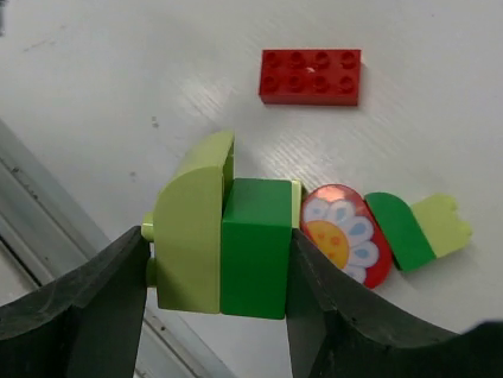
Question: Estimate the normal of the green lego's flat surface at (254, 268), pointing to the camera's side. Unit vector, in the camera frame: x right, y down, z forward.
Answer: [-0.05, 0.39, -0.92]

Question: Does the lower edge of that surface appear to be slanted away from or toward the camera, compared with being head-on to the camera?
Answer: away

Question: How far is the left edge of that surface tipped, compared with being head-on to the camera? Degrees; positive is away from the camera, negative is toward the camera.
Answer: 3

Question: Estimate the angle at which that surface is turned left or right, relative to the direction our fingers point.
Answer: 5° left

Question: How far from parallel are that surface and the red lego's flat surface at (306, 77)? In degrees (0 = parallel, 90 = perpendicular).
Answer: 31°

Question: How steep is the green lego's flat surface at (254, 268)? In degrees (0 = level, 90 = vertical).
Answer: 32°

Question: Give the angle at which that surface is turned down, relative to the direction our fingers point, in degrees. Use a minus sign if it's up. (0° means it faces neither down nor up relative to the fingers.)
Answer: -28

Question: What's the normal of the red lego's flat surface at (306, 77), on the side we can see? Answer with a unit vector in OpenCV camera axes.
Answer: [-0.19, -0.12, -0.97]

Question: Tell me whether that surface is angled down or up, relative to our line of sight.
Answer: up

